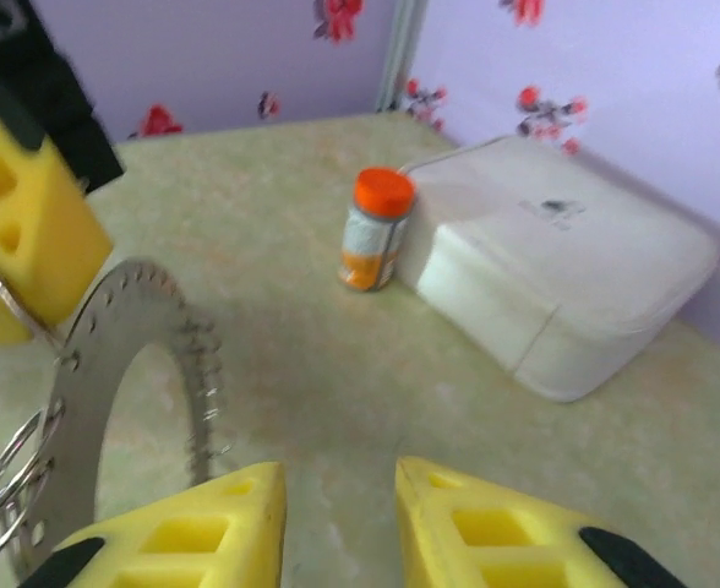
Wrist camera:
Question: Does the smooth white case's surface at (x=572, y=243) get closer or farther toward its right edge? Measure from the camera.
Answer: farther

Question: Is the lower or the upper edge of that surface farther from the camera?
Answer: the upper edge

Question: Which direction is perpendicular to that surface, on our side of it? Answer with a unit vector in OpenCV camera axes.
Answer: x=0.15, y=-0.70, z=-0.70

